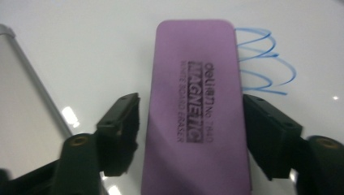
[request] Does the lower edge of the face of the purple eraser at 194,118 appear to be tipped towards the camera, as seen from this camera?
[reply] Yes.
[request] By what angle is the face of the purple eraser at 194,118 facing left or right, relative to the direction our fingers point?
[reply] Left by 5°.
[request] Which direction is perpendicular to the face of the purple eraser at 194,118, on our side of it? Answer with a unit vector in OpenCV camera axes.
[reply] [-0.06, -0.27, -0.96]
